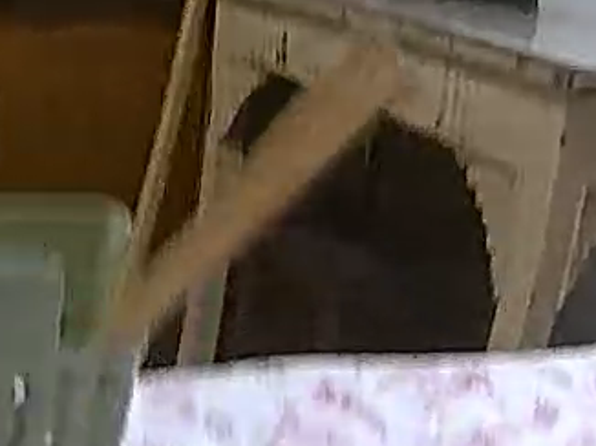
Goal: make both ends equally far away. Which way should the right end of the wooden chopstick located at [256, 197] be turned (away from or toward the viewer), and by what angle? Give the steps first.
Ends: right [398, 53]; left [107, 336]
Axis, left to right (right, down, forward): x=0.72, y=-0.64, z=-0.27
Result: turn it away from the viewer by 17°
